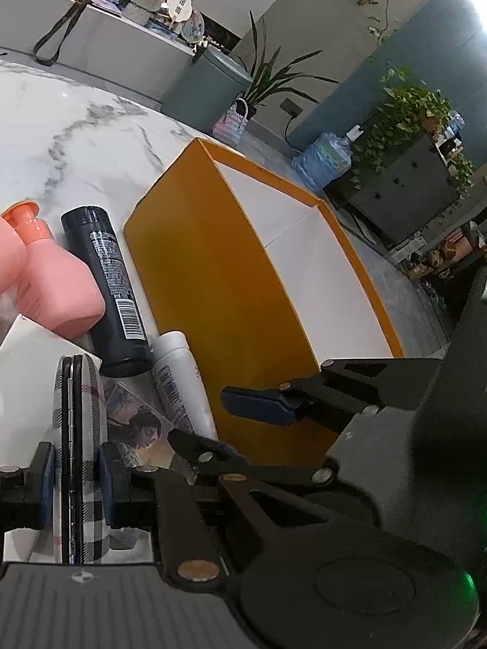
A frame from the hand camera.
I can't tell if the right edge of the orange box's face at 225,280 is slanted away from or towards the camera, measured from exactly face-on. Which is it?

towards the camera

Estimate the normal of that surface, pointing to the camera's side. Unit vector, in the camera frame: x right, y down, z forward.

(-0.61, -0.05, -0.79)

